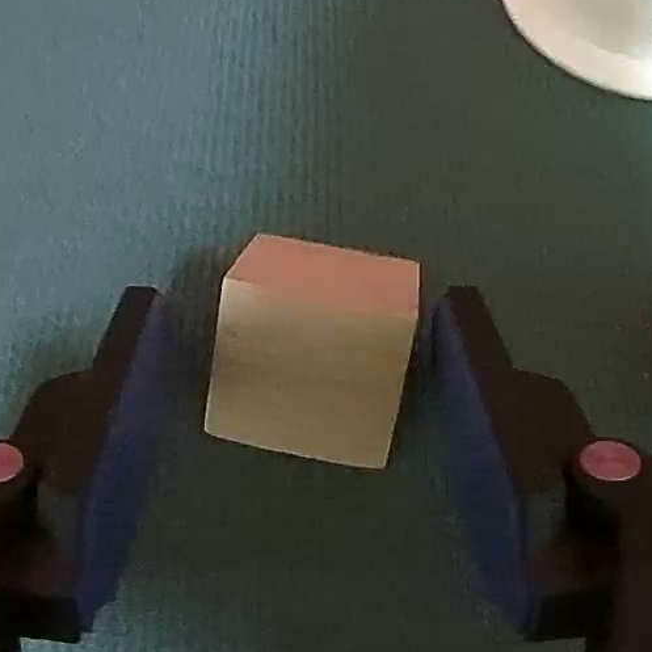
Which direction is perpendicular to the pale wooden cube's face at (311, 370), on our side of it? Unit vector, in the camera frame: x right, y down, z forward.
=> [-0.15, 0.46, -0.88]
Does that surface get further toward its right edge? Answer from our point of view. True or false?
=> false
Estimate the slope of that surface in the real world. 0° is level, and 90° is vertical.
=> 53 deg
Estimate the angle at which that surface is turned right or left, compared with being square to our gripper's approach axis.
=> left by 11 deg
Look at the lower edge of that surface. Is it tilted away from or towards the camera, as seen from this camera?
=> away from the camera
